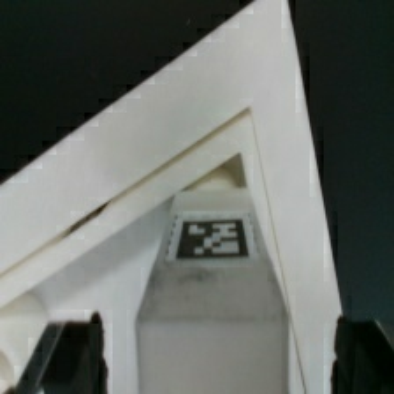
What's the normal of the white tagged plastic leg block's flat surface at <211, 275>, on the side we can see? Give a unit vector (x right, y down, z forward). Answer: x=-0.03, y=-0.97, z=-0.23
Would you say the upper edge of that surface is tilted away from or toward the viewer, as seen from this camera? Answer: away from the viewer
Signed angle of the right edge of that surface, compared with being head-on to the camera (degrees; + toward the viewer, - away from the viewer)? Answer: 3
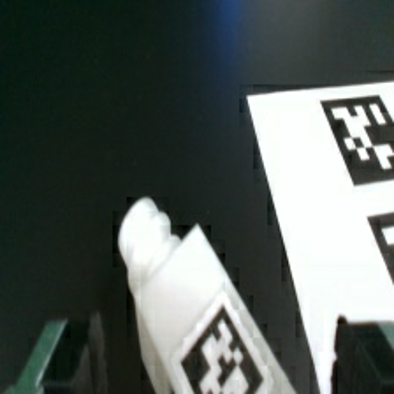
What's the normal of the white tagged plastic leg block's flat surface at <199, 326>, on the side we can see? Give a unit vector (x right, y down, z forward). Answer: x=0.04, y=-0.65, z=-0.76
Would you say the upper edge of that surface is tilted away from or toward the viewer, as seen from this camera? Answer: away from the viewer
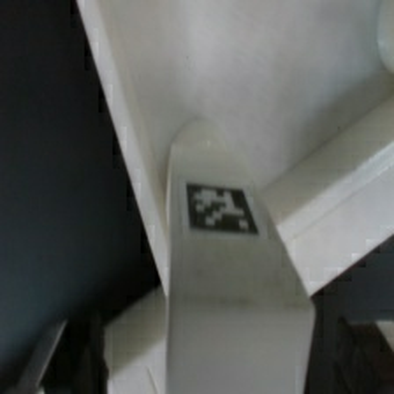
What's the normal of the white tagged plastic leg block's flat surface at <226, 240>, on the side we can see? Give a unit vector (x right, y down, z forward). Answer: x=0.09, y=-0.93, z=-0.36
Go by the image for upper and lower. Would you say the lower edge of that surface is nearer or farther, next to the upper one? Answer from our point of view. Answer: nearer
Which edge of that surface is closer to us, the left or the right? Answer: the left edge
